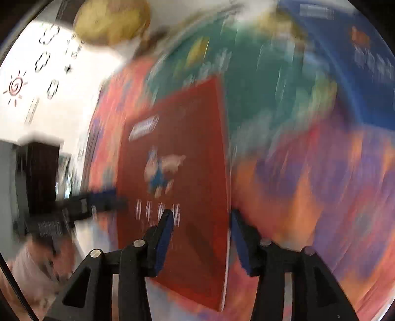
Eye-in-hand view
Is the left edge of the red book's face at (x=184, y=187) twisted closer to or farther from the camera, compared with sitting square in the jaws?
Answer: Farther from the camera
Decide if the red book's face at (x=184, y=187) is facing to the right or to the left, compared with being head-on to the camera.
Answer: To the left
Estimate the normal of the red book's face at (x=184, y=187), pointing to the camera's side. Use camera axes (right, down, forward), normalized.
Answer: (-0.54, -0.17, -0.83)
